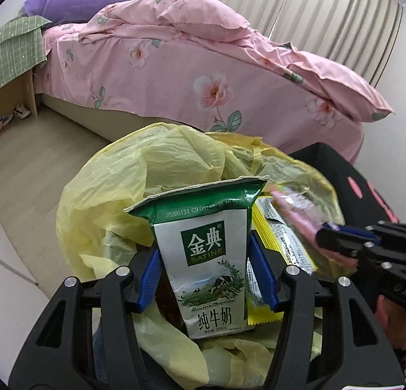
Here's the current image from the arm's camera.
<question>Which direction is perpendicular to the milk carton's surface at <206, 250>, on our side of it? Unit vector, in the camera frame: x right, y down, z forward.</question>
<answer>x=0.14, y=0.18, z=-0.97</answer>
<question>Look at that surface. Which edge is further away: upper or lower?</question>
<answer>lower</answer>
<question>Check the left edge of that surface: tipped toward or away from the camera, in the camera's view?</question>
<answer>toward</answer>
